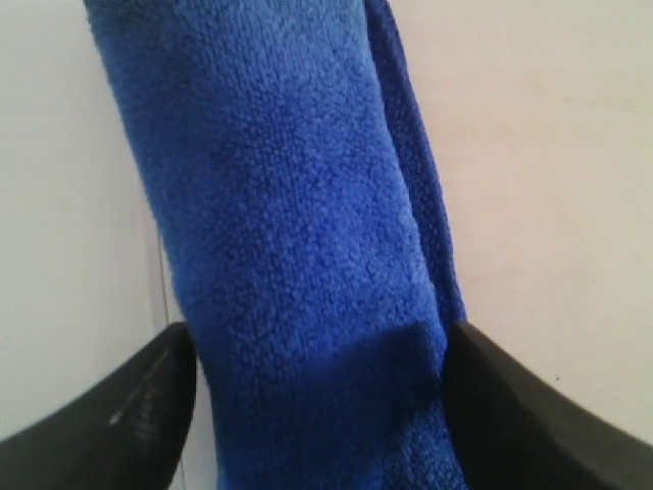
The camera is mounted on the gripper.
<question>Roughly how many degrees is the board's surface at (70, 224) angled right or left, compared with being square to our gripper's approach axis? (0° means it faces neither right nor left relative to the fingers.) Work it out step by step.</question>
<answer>Normal (right, down, forward): x=0.10, y=0.02, z=-0.99
Fingers: x=-0.01, y=-0.39, z=0.92
Result: Right by 5 deg.</answer>
